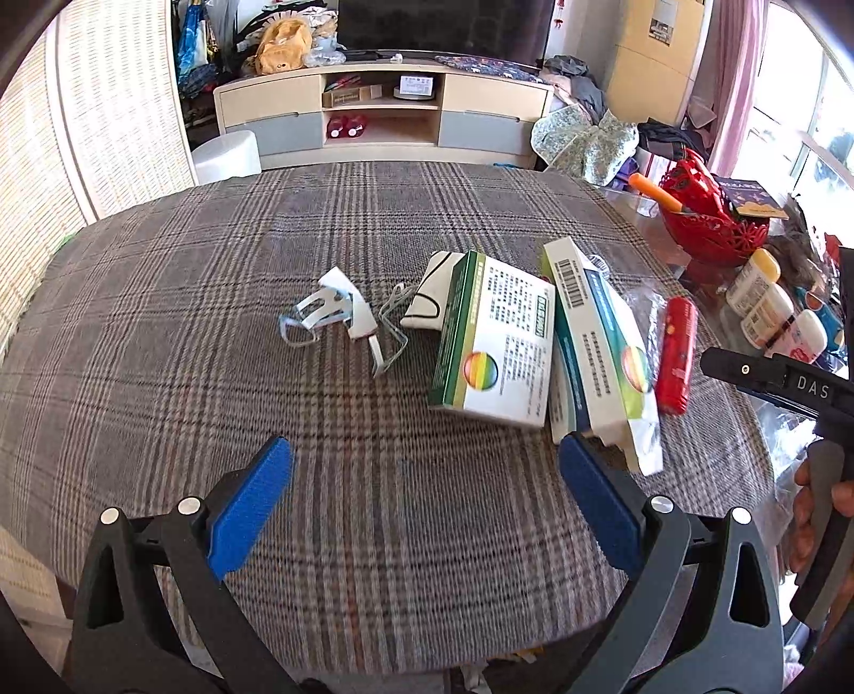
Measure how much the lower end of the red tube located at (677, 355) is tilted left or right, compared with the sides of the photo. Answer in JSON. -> {"direction": "left", "degrees": 8}
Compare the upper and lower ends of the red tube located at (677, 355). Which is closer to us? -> the lower end
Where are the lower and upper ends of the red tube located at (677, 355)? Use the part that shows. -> (666, 414) and (682, 296)
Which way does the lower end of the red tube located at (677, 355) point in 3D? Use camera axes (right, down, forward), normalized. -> [-0.37, 0.91, -0.19]
